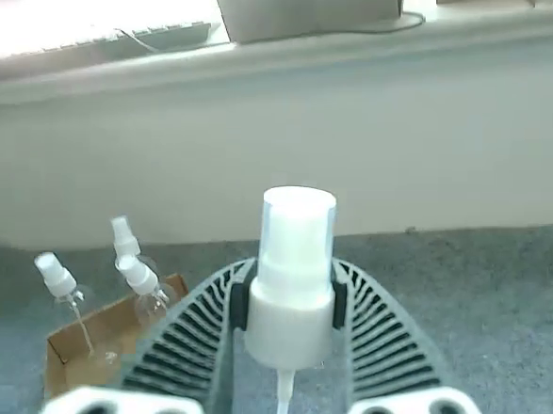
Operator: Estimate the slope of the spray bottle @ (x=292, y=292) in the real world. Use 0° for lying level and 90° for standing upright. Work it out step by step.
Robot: Ends: upper (x=301, y=187); lower (x=281, y=413)
Axis, lower to upper (right, down, forward): [0.08, -0.99, -0.15]
Up: [-0.22, -0.82, -0.53]
Result: 60 degrees
